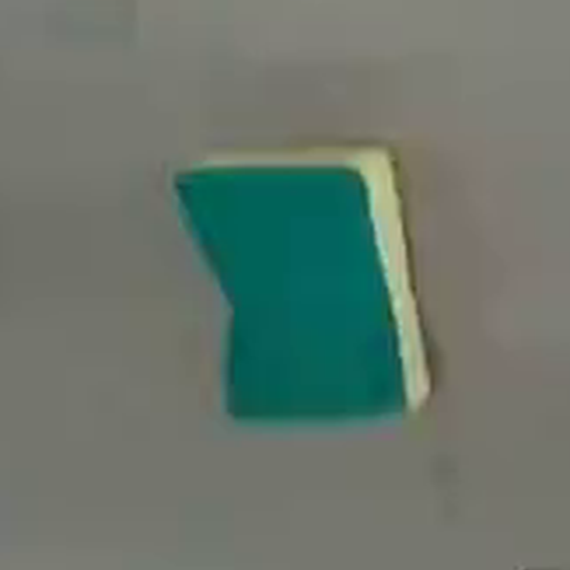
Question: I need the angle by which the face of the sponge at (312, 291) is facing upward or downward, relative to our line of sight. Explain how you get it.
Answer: Normal (right, down, forward): (-0.42, 0.39, -0.82)
Result: 26 degrees downward

